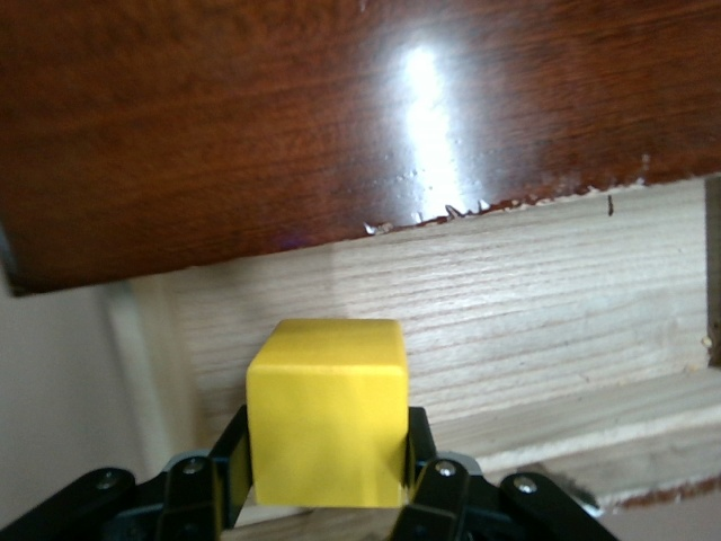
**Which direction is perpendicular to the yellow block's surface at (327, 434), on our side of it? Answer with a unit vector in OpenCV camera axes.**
(-0.03, 0.13, -0.99)

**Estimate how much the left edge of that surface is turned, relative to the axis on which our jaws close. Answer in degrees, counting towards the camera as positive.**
-2

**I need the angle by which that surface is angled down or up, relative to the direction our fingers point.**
Down by 1°.

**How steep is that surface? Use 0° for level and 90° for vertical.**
10°.

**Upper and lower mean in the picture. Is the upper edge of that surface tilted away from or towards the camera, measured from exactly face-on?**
Towards.

